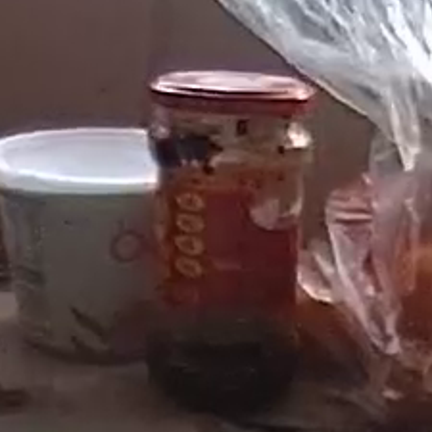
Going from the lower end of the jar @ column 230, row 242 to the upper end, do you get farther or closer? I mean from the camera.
closer
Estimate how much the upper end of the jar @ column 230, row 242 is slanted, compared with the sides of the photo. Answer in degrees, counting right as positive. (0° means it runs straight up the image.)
1
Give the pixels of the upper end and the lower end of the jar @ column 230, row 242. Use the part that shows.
column 230, row 71 and column 227, row 413
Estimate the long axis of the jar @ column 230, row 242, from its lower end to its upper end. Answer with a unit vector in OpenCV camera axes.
[0.01, -0.96, -0.27]
